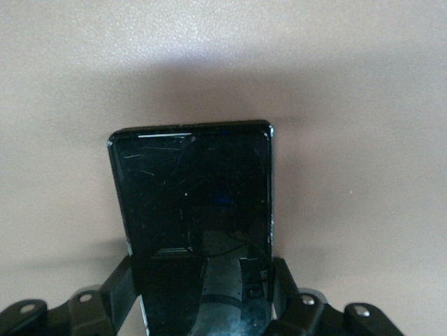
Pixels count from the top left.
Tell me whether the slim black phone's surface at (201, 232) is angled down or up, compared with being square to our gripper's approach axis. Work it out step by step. Normal (right, down, forward): [-0.03, 0.28, -0.96]
Fingers: [0.00, -0.11, 0.99]
Result: Down
